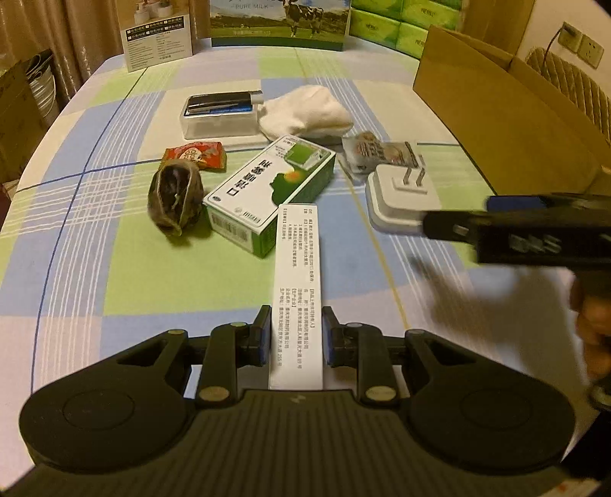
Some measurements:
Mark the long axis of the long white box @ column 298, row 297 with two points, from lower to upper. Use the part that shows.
column 298, row 390 and column 297, row 203

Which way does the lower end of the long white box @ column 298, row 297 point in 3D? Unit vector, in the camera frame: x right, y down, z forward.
[0.02, 0.84, -0.55]

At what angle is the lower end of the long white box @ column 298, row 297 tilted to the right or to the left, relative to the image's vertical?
0°

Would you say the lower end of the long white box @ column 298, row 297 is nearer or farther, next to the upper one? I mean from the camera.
nearer

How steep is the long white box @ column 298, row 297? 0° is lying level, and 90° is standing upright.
1°

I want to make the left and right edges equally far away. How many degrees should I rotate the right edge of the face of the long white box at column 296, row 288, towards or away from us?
turn it 3° towards us

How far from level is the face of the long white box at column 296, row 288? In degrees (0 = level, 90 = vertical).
2°

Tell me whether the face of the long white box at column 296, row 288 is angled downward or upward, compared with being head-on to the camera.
upward

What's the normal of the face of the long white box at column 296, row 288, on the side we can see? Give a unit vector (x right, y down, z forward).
[0.07, -0.55, -0.83]

